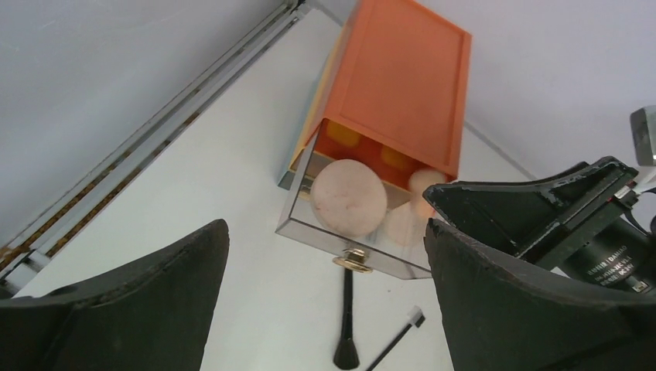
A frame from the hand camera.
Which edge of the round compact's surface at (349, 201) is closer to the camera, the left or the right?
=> left
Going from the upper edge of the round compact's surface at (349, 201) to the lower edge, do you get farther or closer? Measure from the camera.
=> closer
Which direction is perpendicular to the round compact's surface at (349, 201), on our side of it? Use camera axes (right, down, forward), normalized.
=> x=0.33, y=-0.30, z=-0.89
